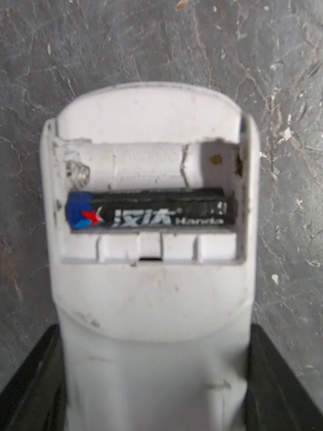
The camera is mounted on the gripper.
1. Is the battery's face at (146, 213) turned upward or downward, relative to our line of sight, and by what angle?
16 deg down
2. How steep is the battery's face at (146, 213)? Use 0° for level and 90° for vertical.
5 deg
